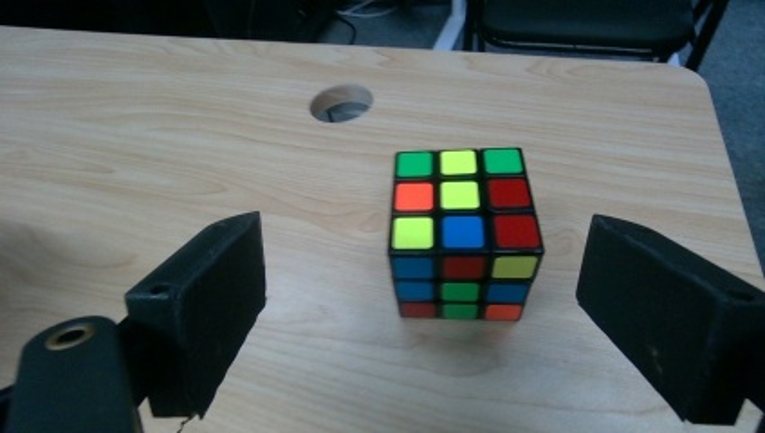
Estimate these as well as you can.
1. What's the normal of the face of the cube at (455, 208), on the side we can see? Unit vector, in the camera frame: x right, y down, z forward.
[-0.12, -0.62, -0.77]
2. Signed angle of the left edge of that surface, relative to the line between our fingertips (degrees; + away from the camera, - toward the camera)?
8
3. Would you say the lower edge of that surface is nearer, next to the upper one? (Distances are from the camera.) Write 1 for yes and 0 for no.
1
